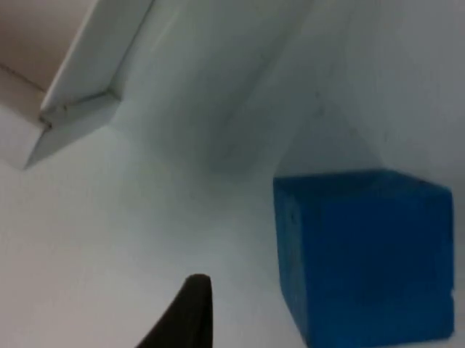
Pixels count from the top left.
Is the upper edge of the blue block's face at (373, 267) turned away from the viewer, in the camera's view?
no
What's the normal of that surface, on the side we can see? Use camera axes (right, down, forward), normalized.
[0.07, 0.09, -0.99]
